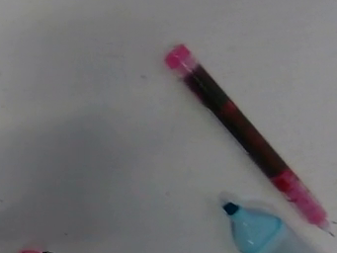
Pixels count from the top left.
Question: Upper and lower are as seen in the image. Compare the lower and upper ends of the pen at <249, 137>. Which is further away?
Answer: lower

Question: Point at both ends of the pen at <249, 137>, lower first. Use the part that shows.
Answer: <333, 235> and <172, 49>

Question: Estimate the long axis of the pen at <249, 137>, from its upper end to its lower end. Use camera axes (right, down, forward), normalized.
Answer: (0.63, 0.71, 0.32)

